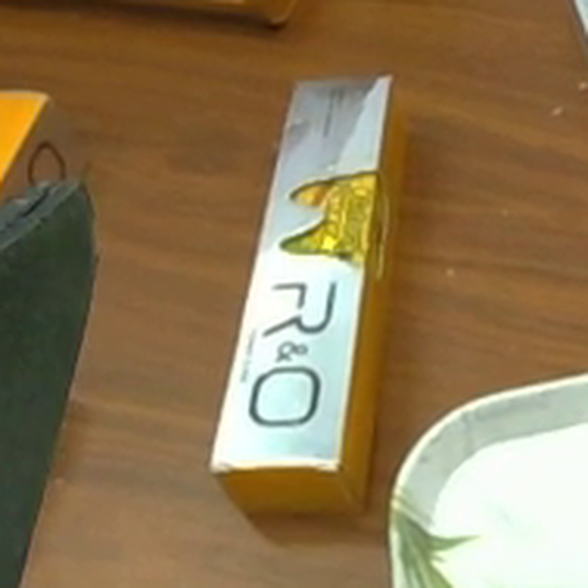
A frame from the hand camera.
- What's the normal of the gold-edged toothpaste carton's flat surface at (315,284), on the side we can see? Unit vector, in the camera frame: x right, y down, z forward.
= (-0.27, -0.55, -0.79)
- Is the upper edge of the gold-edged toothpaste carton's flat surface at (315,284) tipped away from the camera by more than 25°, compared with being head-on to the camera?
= yes
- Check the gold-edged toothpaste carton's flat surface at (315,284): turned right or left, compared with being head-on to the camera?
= left
